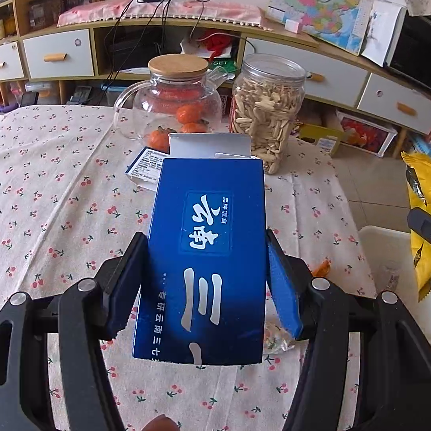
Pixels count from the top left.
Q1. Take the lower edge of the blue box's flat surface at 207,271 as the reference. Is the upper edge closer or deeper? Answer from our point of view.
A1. deeper

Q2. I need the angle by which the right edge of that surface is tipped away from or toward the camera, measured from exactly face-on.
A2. toward by 1 degree

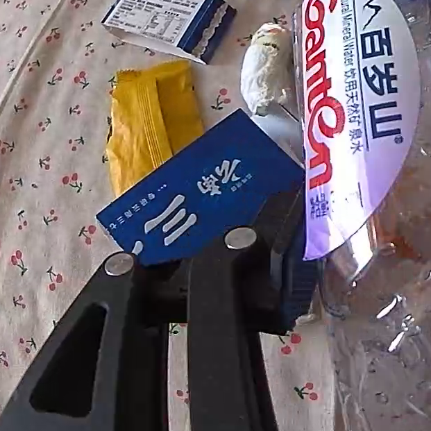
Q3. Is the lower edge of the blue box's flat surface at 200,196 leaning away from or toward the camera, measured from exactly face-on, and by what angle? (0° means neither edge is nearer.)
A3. toward by 24 degrees

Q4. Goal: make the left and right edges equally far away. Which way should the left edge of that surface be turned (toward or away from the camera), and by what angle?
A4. turn it toward the camera by 6 degrees

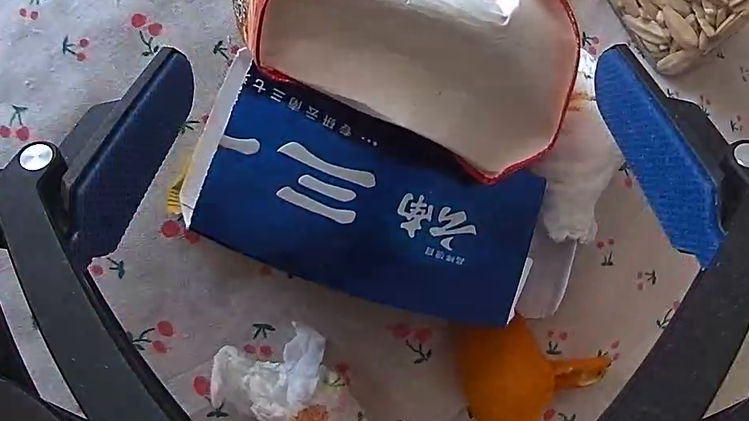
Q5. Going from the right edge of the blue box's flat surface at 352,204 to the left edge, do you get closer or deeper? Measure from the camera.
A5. closer

